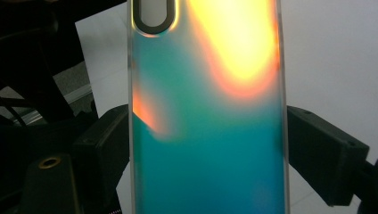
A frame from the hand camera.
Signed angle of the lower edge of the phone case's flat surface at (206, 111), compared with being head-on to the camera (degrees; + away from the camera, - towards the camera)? 2
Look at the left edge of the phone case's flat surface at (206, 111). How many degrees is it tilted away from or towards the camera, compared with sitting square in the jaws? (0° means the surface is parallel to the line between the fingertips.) 2 deg towards the camera.
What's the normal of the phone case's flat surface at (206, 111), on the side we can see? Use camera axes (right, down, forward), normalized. x=0.04, y=0.01, z=-1.00
